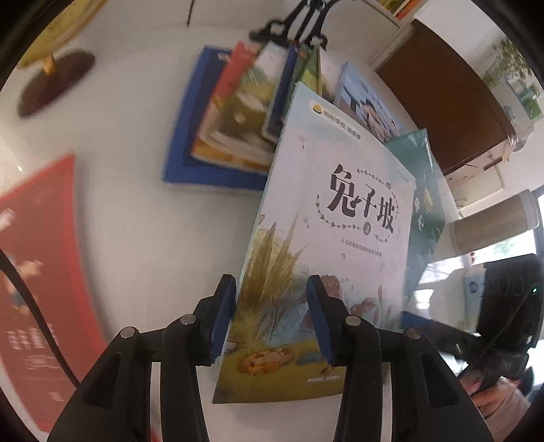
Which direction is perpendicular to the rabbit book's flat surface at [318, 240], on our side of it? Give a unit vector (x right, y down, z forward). [0.42, -0.06, -0.90]
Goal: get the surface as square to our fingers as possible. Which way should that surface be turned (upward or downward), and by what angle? turn it 18° down
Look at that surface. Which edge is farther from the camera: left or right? right
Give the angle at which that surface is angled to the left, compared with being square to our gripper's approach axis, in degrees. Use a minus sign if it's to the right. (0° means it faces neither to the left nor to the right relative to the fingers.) -25
